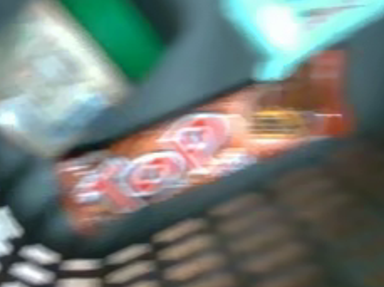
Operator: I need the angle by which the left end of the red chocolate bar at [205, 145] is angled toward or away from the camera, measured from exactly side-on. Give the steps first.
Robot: Ends: left [63, 201]; right [355, 86]
Axis, right to left (right, down, forward): x=-0.93, y=0.36, z=-0.09
Result: 7 degrees toward.
